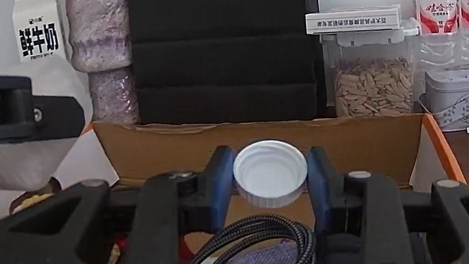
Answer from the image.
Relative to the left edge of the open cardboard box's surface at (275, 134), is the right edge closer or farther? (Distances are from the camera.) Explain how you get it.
Normal (right, down, forward): [-0.28, 0.39, -0.88]
Result: Closer

